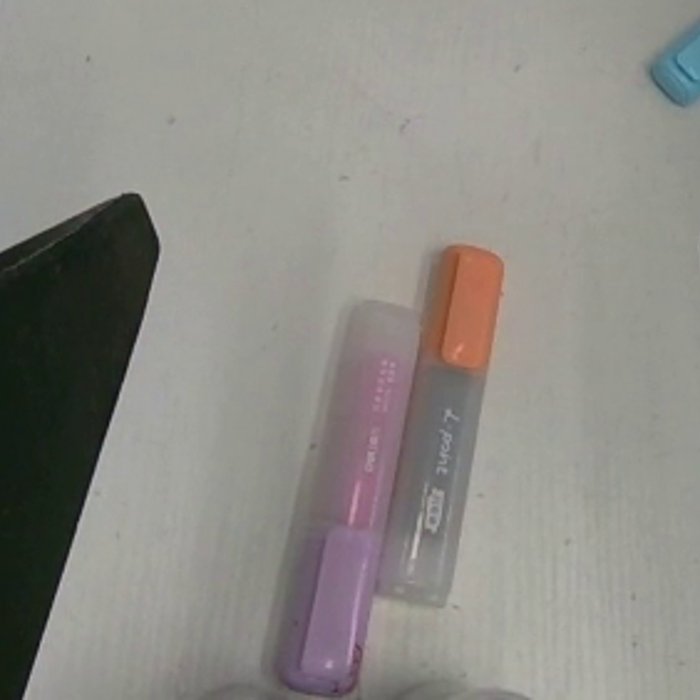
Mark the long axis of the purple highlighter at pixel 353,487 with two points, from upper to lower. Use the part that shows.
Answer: 386,304 and 315,694
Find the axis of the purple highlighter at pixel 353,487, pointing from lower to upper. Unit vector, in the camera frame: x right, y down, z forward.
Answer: [0.18, -0.94, 0.30]
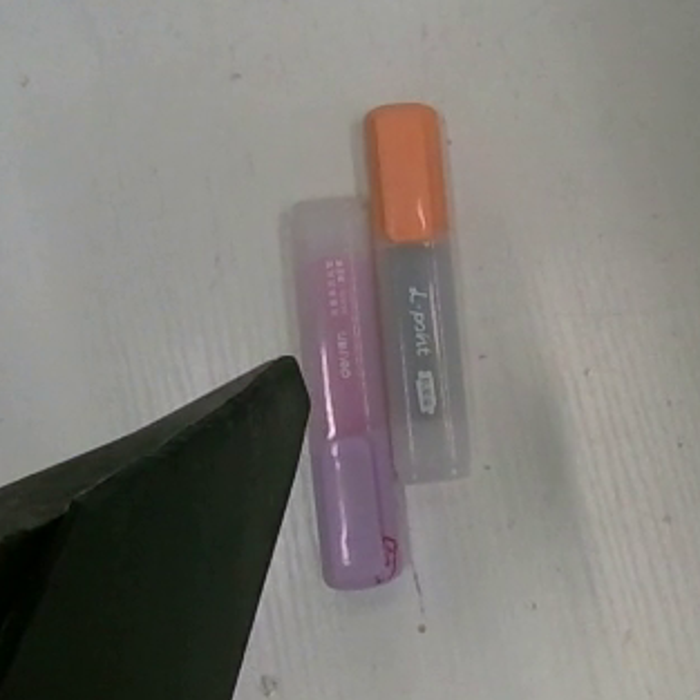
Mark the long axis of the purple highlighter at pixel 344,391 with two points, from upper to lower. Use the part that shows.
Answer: 324,200 and 365,588
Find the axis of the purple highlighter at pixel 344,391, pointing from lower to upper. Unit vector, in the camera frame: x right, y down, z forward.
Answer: [-0.11, -0.99, 0.12]
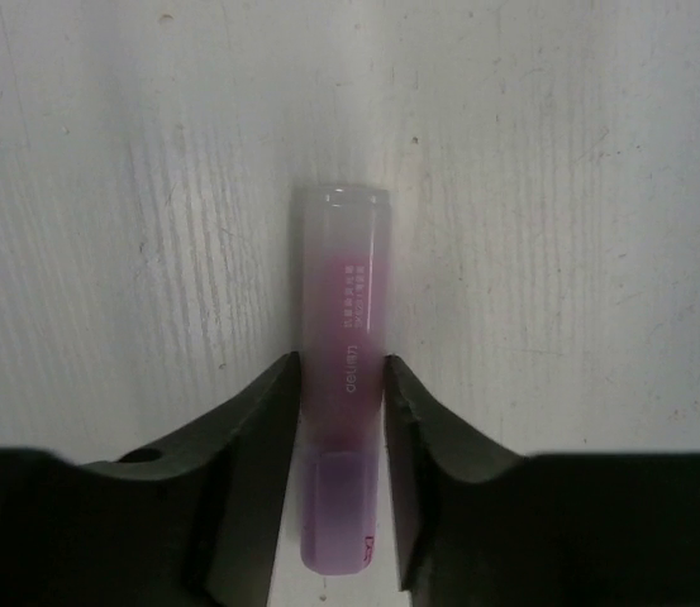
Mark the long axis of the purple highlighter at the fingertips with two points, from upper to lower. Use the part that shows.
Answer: 351,187 and 335,574
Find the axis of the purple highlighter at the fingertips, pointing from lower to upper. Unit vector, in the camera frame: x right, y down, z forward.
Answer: [0.04, -0.98, -0.17]
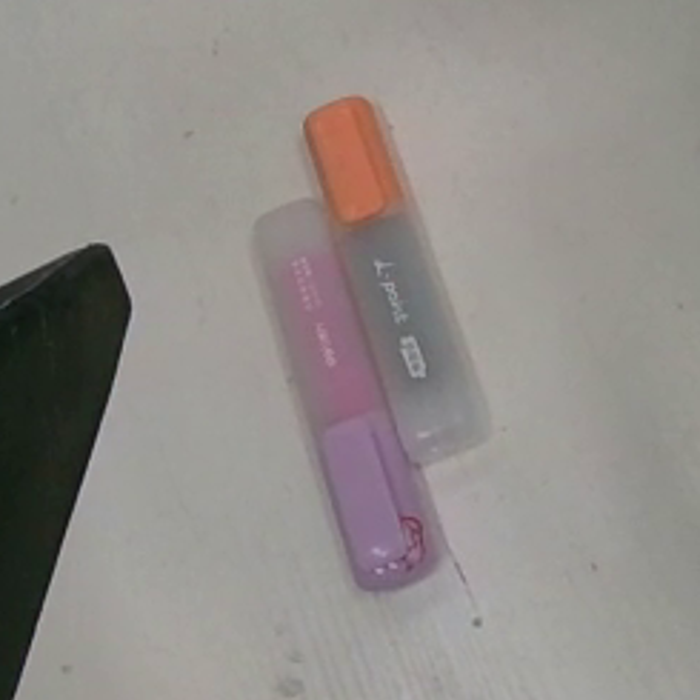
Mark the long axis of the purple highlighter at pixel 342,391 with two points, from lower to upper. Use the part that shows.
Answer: 403,585 and 283,207
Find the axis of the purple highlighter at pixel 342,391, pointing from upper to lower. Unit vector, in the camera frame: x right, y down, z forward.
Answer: [0.29, 0.87, -0.39]
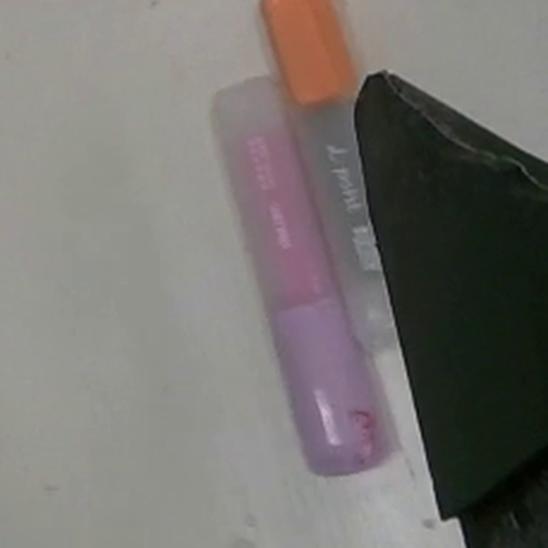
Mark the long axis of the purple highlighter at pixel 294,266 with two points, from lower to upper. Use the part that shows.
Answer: 355,472 and 240,82
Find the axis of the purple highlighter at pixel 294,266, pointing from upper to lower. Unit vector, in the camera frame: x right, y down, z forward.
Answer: [0.26, 0.94, -0.20]
